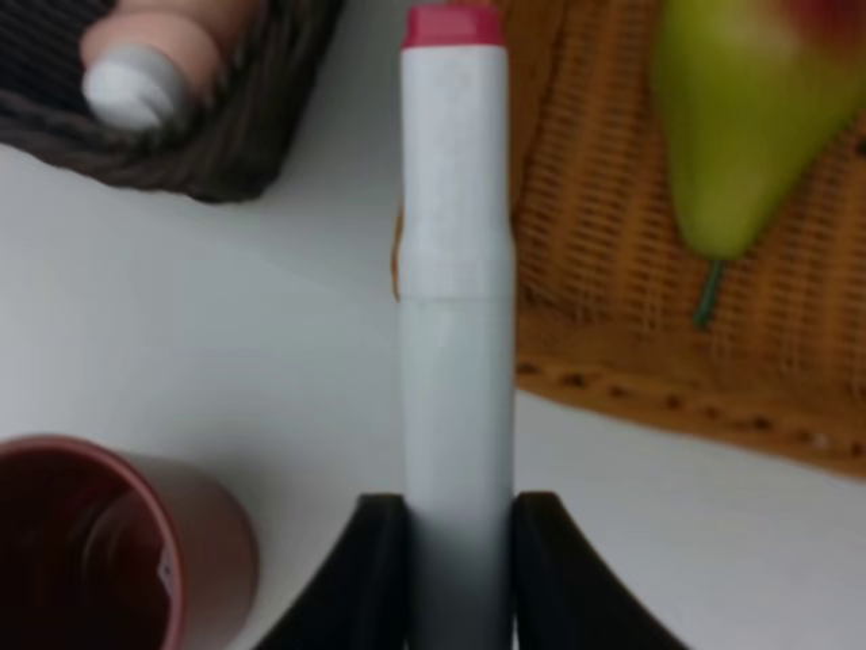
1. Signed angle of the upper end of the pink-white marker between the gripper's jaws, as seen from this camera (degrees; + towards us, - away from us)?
7
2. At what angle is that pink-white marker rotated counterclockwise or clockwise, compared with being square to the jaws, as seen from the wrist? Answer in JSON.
{"direction": "CCW", "degrees": 1}
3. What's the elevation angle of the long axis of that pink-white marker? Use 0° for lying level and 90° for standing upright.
17°.
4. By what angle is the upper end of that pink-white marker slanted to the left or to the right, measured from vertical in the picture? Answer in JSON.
{"direction": "left", "degrees": 1}
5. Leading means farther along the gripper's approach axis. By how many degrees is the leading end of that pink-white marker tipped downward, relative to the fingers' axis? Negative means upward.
-74
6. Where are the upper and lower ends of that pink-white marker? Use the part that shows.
(457, 5) and (464, 649)
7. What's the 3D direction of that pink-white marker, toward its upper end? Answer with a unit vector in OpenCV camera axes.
[-0.02, -0.99, -0.10]
